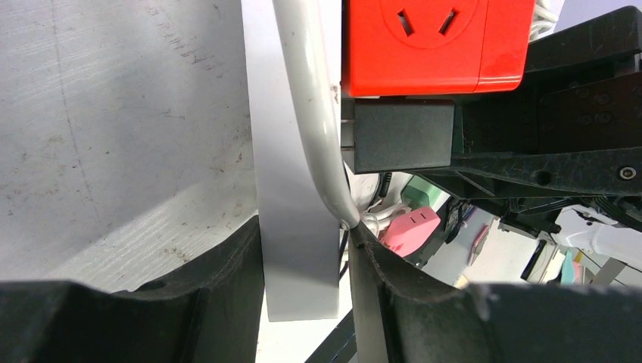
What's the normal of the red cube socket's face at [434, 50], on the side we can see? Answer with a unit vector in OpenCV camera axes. (0.00, 0.37, -0.93)
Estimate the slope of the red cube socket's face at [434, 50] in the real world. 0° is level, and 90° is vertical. 48°
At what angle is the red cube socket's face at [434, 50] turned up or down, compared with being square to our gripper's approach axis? 29° up
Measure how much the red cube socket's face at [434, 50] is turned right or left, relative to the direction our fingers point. 1° right
